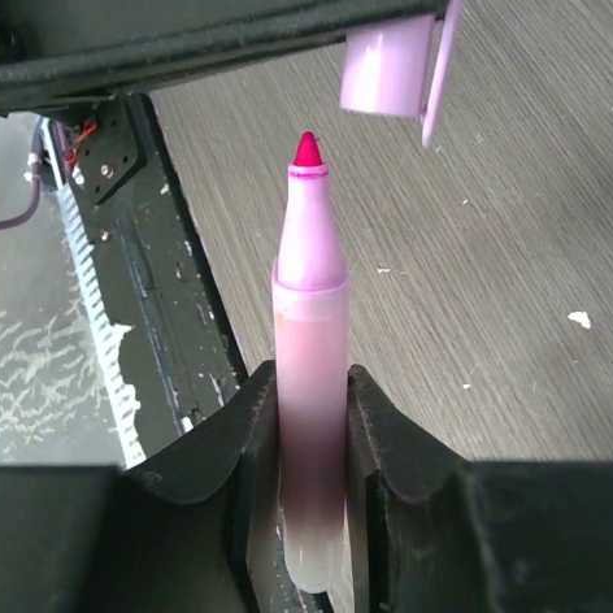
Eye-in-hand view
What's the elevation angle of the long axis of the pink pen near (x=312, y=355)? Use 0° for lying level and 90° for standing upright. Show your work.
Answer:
Ends: lower (x=316, y=592); upper (x=309, y=133)
Axis, upper to lower (right, down, forward): (0.02, 0.92, 0.38)
Up: (-0.58, -0.11, -0.80)
Result: 25°
